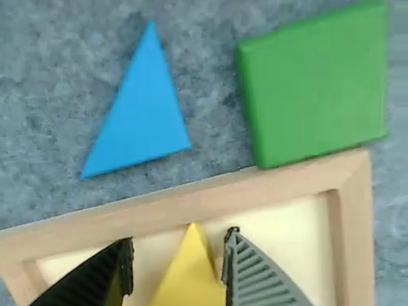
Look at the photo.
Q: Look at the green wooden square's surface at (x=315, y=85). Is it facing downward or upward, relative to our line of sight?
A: down
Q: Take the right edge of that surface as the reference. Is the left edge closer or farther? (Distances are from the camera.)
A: closer
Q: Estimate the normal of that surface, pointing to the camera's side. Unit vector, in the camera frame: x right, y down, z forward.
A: x=0.12, y=0.36, z=-0.93
